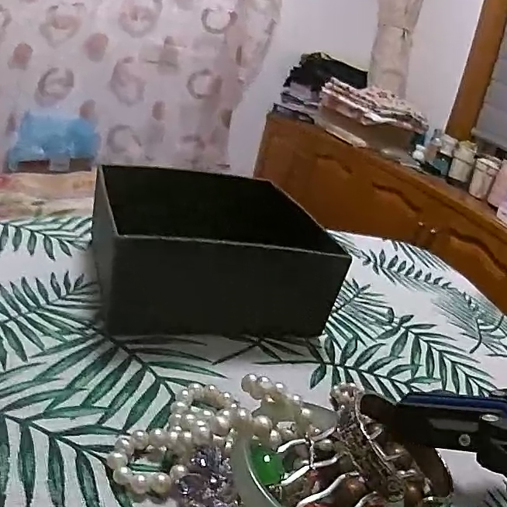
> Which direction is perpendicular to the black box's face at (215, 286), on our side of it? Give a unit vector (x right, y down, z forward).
[0.32, 0.47, -0.82]
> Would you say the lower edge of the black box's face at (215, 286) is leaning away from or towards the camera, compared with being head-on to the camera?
away
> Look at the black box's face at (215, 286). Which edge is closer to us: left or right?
left
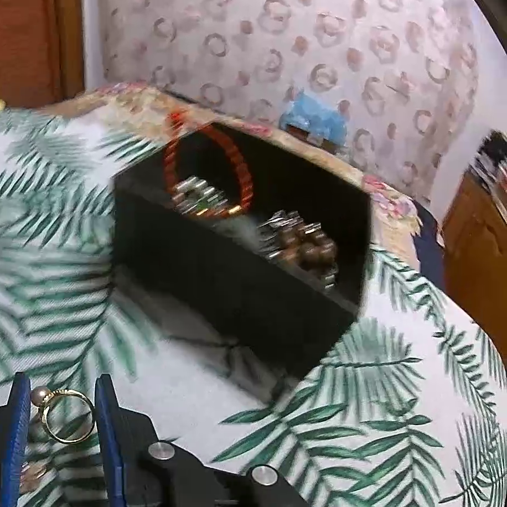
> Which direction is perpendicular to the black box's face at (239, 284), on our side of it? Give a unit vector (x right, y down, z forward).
[-0.36, 0.51, -0.78]
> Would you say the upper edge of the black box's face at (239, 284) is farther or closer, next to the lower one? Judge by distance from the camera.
closer
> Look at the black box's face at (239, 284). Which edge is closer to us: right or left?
right
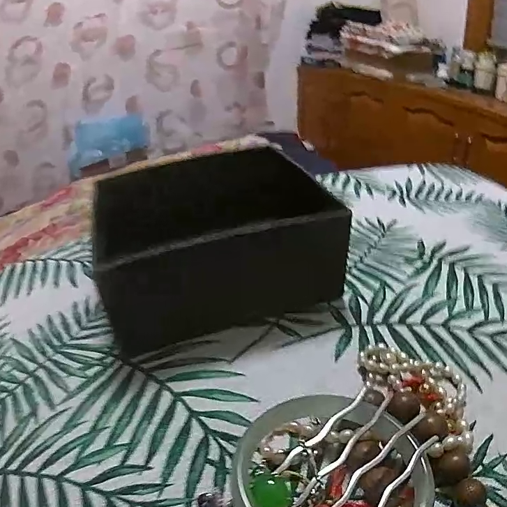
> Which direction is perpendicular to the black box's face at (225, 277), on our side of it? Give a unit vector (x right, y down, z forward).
[0.31, 0.50, -0.81]
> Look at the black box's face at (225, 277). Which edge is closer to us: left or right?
left
